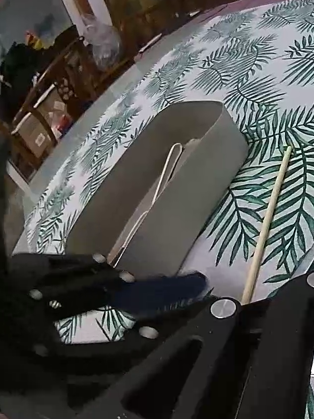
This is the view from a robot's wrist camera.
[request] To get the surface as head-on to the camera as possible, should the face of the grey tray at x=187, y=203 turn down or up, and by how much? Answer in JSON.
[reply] {"turn": "up", "degrees": 14}
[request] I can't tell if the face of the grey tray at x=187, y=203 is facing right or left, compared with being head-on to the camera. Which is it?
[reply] right
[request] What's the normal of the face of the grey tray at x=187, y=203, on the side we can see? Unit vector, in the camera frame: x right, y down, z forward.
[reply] x=0.50, y=0.22, z=-0.84
